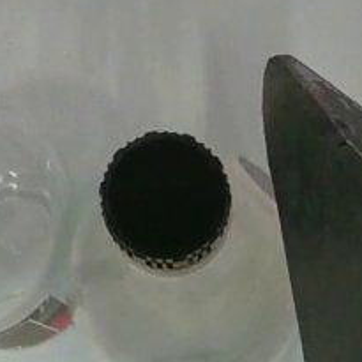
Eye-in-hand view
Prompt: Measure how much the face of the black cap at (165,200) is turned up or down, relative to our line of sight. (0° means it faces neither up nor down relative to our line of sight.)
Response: 9° up.

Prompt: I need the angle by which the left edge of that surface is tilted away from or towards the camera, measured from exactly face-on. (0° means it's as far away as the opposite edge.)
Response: 3° away.

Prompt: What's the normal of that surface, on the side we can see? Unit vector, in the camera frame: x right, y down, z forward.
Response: x=-0.03, y=-0.17, z=-0.98

